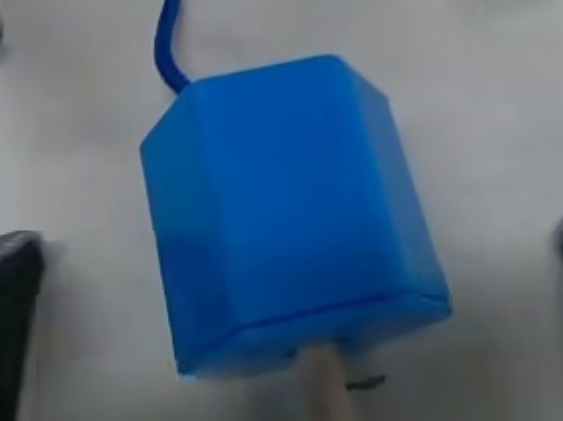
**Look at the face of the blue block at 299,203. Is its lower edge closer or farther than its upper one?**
closer

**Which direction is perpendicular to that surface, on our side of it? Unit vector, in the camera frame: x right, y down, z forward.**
x=-0.06, y=-0.37, z=-0.93

